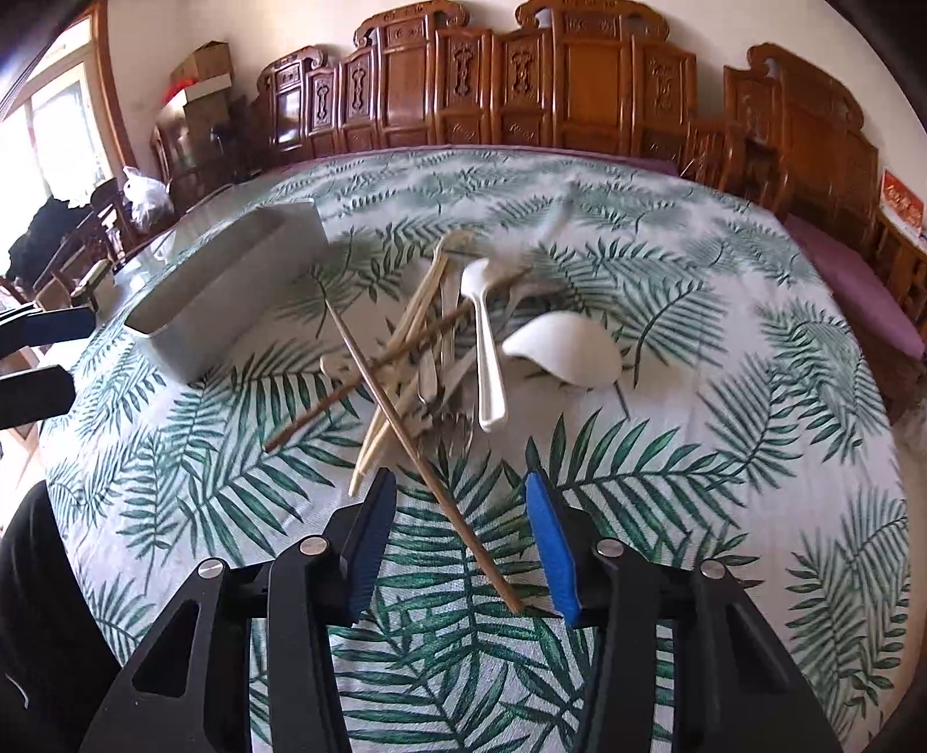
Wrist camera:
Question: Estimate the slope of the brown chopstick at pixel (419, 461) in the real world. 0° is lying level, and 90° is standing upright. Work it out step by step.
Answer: Ends: upper (328, 302); lower (521, 612)
Axis, lower to upper (right, down, forward): [-0.53, -0.63, 0.58]
Up: [-0.09, -0.66, -0.74]
Result: 2 deg

